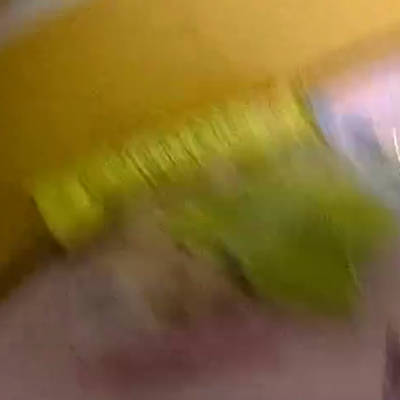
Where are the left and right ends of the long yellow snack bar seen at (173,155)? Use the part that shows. (44,222) and (310,103)
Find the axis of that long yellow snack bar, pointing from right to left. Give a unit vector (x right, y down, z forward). (-0.87, 0.40, -0.28)
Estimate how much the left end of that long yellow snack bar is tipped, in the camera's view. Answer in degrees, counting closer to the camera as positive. 17
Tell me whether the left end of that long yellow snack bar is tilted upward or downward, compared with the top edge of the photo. down
